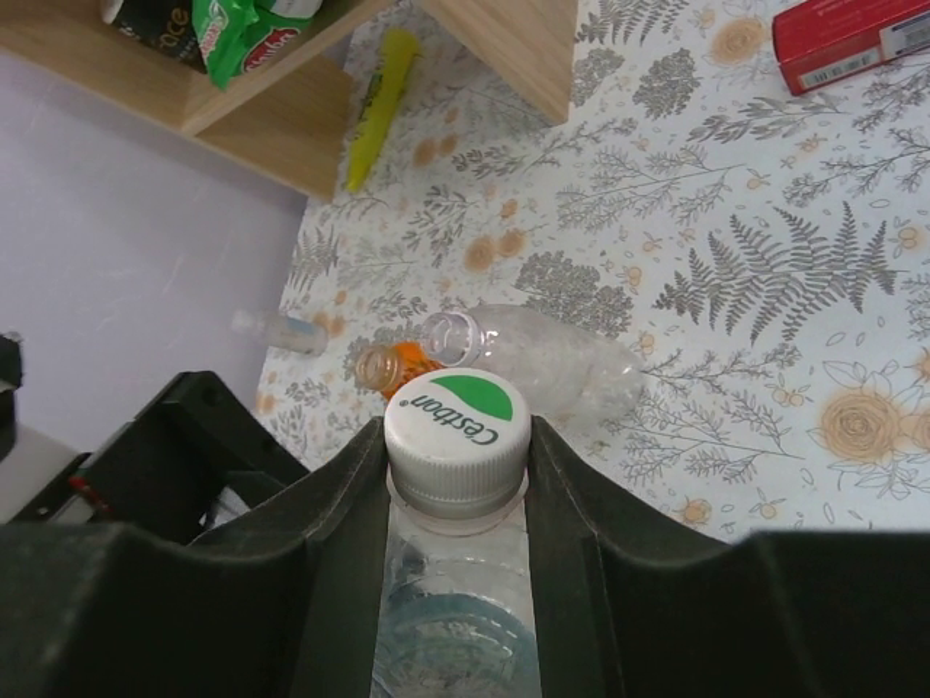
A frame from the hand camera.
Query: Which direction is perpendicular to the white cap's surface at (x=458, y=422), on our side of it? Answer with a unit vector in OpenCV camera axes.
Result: x=0.01, y=-0.80, z=-0.60
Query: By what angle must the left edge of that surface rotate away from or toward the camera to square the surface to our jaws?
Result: Turn it 1° away from the camera.
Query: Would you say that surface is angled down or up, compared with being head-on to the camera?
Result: Up.
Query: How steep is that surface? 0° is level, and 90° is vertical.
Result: 53°.
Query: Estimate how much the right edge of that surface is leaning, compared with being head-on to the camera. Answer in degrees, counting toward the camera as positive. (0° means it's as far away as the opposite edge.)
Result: 0
